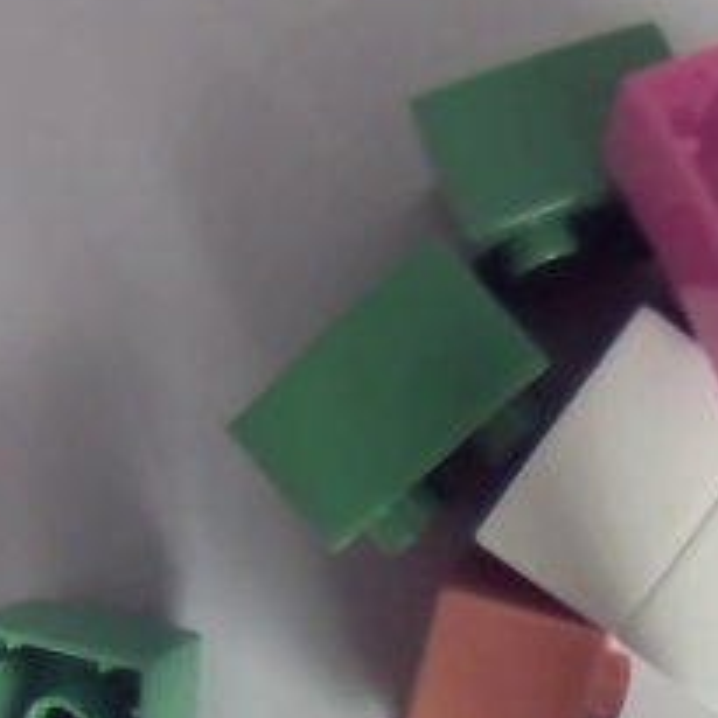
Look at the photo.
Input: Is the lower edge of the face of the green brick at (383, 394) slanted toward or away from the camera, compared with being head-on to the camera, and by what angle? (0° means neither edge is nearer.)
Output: 4 degrees toward
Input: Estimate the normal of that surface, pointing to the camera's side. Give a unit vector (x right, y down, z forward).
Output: x=-0.18, y=-0.12, z=-0.98
